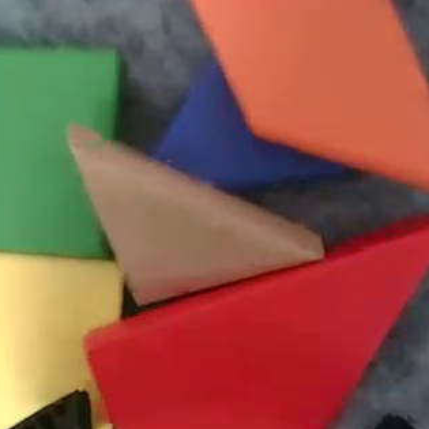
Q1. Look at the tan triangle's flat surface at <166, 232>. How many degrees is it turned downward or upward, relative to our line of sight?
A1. down by 29 deg

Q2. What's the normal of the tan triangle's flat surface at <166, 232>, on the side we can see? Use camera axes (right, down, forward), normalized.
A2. (0.03, 0.46, -0.89)

